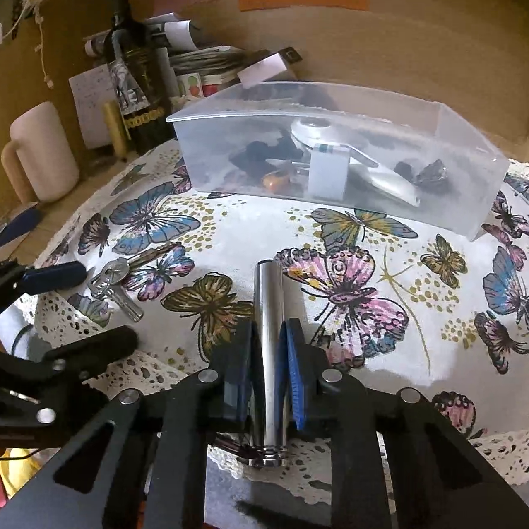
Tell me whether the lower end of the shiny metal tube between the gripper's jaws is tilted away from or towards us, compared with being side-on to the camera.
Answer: towards us
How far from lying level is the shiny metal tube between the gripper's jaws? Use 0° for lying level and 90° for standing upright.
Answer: 5°
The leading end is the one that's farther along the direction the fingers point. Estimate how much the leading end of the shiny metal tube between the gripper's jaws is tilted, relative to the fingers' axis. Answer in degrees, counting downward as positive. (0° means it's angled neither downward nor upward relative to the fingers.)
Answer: -40
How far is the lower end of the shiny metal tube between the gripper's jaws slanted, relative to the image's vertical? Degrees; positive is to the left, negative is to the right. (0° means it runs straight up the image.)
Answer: 0
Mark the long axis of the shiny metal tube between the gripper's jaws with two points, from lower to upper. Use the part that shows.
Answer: (268,466) and (270,260)
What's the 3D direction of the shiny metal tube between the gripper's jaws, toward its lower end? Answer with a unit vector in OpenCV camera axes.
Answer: (-0.02, 0.82, -0.58)
